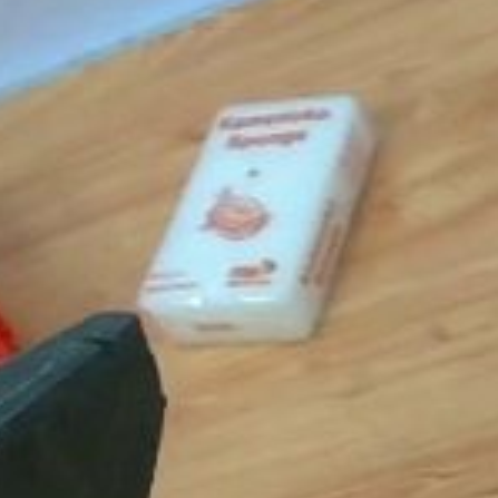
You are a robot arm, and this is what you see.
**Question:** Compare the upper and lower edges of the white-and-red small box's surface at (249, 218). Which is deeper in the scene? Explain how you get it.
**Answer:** Normal (right, down, forward): x=-0.43, y=-0.62, z=-0.65
Result: Upper

